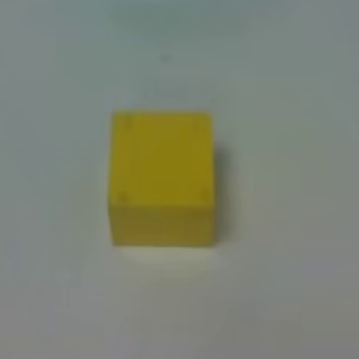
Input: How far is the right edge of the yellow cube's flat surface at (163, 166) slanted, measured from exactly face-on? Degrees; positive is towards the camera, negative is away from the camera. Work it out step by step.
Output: Normal (right, down, forward): [-0.01, -0.43, -0.90]
Result: 1
